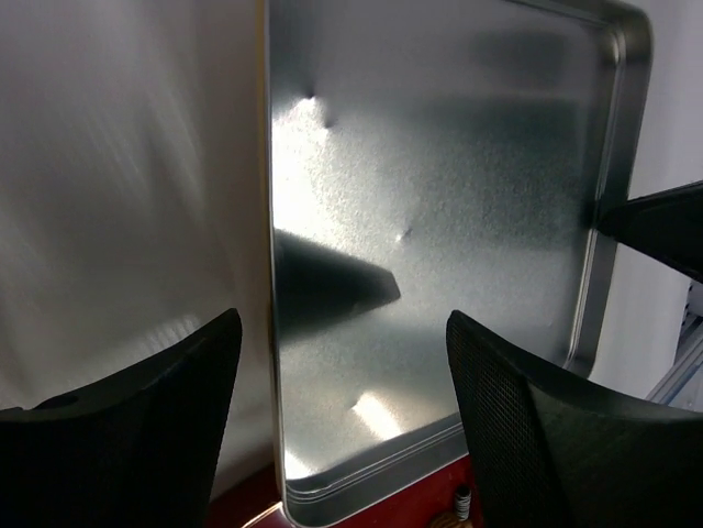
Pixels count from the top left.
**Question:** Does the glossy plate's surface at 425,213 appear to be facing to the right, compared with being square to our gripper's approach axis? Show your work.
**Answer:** Normal (right, down, forward): x=0.46, y=0.32, z=-0.83
Fingers: x=-0.01, y=-0.77, z=0.64
Result: Yes

